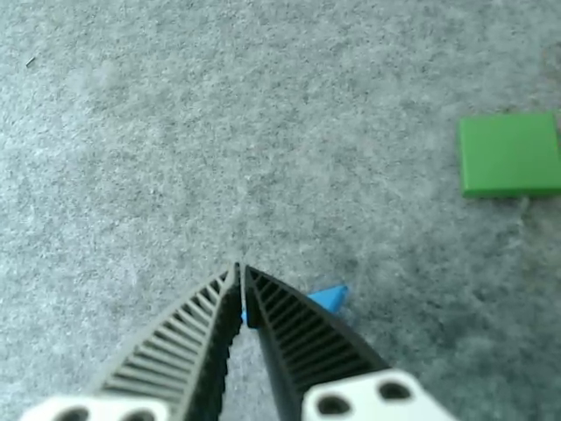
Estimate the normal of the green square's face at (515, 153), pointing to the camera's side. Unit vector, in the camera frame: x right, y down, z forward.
[-0.28, -0.33, -0.90]
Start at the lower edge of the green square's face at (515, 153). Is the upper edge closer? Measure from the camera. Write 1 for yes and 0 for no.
0
